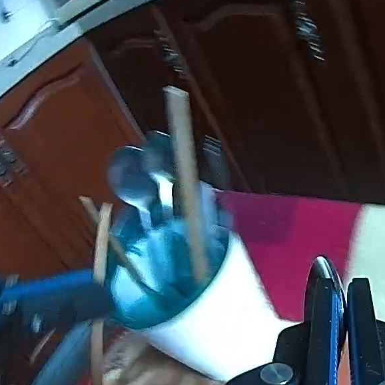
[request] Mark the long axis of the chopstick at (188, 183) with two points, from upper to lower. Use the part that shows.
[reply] (177, 85) and (204, 281)
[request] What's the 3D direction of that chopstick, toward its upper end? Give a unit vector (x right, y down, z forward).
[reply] (-0.12, -0.82, -0.56)
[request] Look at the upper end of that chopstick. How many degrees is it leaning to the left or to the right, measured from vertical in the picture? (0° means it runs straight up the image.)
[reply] 8° left
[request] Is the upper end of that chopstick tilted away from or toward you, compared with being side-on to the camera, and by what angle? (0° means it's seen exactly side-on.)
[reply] 35° toward
